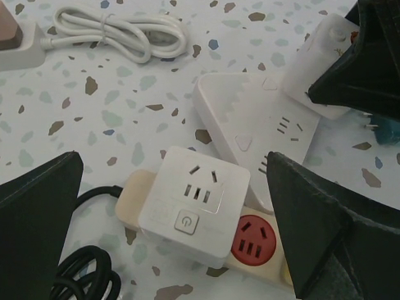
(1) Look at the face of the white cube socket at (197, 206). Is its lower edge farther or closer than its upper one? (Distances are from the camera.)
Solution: Closer.
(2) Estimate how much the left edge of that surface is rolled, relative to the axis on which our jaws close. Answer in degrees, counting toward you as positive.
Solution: -2
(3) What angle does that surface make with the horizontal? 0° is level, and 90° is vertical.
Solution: 1°.
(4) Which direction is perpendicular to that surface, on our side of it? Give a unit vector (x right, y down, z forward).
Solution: (0.00, -0.39, -0.92)
